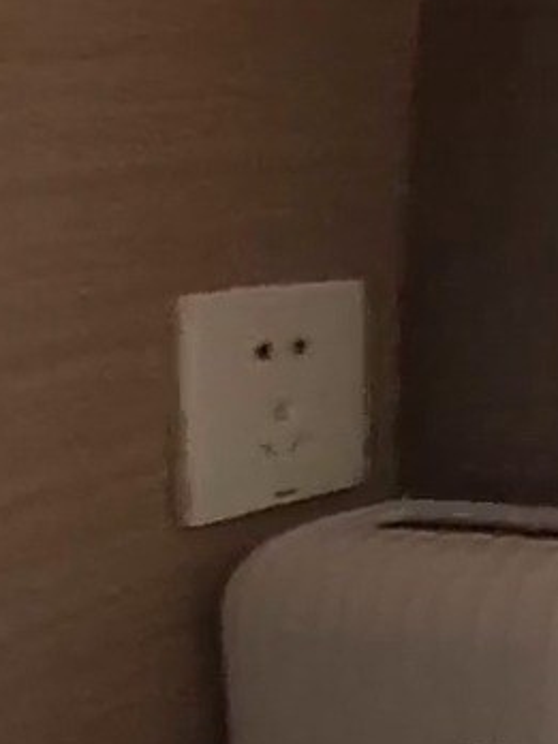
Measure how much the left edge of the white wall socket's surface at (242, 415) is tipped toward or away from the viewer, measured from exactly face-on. toward the viewer by 40°
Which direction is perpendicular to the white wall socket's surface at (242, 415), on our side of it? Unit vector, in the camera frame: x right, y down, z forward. (0.66, -0.04, -0.75)
